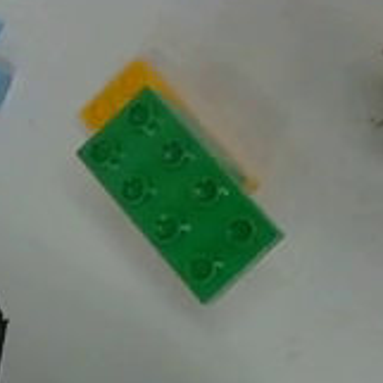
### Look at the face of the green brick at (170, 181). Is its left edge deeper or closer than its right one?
deeper

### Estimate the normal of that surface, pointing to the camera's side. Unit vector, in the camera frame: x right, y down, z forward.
x=-0.31, y=-0.10, z=-0.94

